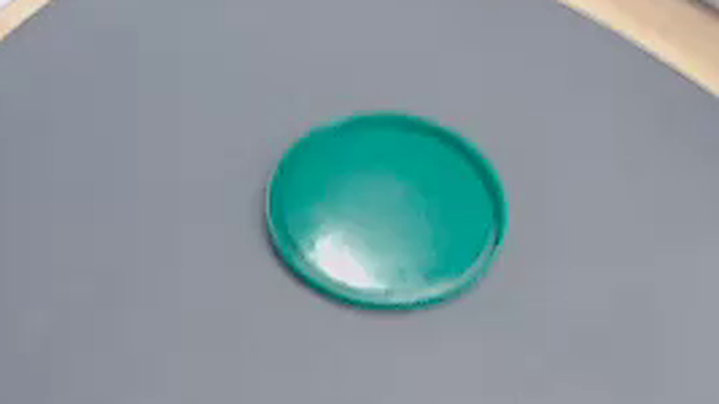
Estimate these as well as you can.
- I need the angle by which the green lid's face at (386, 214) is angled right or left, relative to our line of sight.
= Right by 8°.
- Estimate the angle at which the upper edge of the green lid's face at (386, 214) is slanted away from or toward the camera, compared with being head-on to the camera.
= Away from the camera by 34°.
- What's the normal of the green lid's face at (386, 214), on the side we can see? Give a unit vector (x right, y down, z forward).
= (0.08, -0.56, -0.82)
